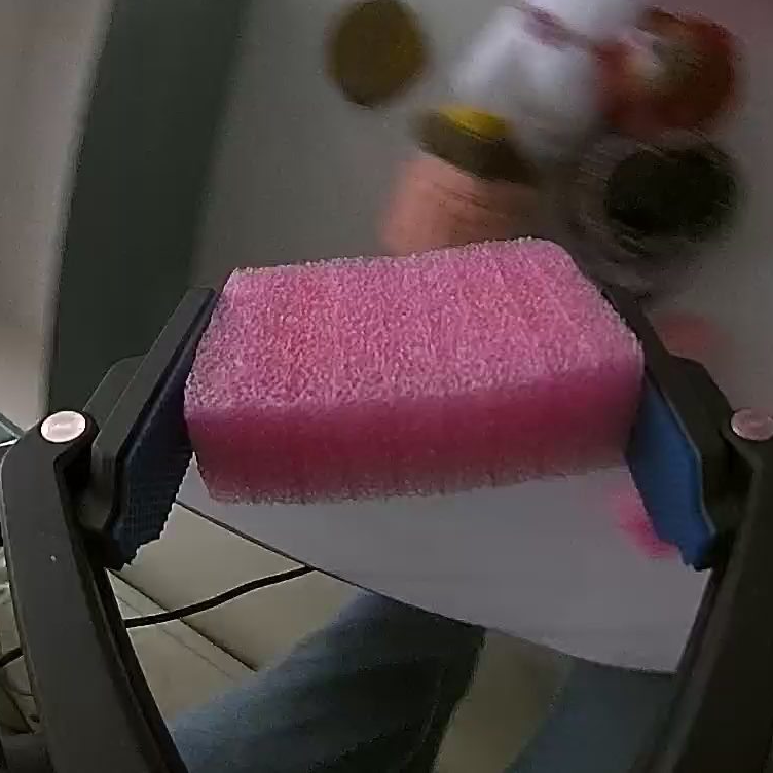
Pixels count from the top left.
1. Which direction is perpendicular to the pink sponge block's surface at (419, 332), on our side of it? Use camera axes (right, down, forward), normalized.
x=-0.06, y=-0.76, z=-0.64
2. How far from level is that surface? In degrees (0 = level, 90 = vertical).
65°
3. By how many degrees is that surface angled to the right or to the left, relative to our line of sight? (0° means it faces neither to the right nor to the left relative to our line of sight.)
left by 4°
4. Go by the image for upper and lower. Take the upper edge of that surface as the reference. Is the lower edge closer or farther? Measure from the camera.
closer
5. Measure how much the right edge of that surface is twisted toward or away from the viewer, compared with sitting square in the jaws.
toward by 3°
